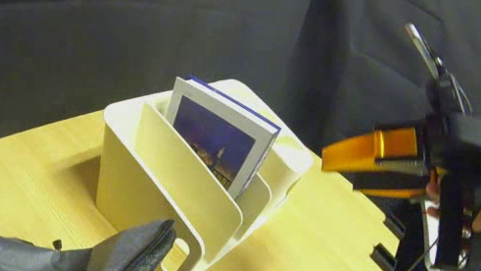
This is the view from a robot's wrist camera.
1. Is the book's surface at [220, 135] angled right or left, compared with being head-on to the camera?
left
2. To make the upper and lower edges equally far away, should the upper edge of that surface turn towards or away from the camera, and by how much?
turn it 16° away from the camera
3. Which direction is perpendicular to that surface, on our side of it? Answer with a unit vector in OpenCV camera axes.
x=-0.51, y=0.22, z=-0.83
